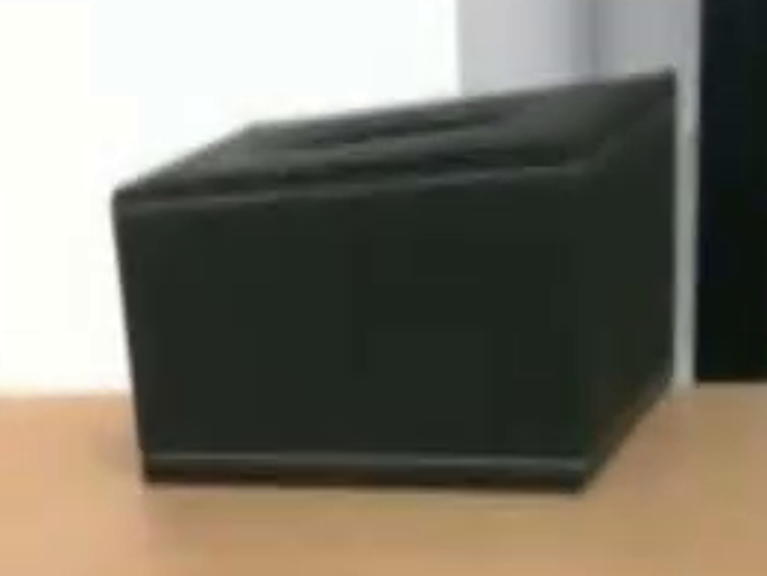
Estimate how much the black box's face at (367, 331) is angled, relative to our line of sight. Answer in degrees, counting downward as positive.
15
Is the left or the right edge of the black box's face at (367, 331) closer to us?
right
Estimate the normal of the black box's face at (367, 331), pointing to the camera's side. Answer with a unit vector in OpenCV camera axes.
[-0.39, 0.22, -0.89]
